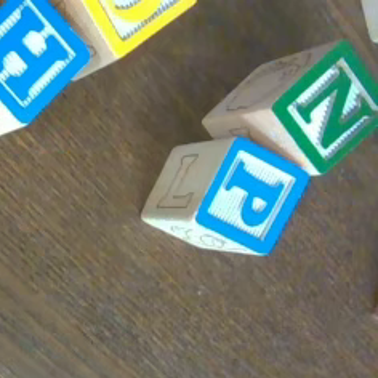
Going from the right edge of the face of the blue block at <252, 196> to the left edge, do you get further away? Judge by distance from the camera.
nope
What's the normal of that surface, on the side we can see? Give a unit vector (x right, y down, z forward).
x=0.57, y=-0.01, z=-0.82
